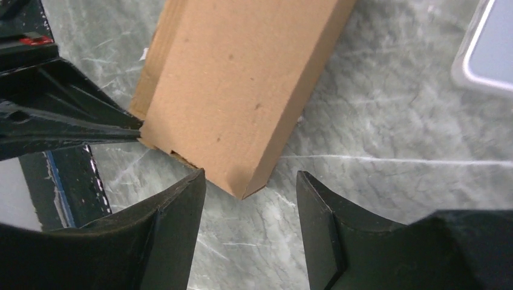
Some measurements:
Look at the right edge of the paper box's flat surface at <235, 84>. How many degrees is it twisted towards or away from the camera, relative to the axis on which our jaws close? 20 deg towards the camera
